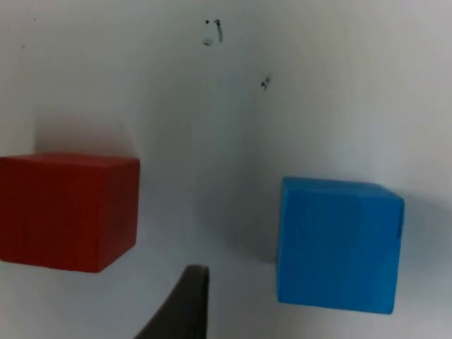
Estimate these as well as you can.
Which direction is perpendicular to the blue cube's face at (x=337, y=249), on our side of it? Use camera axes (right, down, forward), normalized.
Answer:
[-0.12, 0.05, -0.99]
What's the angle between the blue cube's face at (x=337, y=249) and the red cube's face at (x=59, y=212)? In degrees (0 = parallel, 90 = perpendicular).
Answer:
1°
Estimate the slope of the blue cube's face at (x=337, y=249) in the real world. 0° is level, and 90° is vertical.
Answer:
1°
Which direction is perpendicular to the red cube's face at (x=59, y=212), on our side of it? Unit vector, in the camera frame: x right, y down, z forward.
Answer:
[-0.13, 0.06, -0.99]
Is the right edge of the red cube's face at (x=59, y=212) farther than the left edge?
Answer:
nope
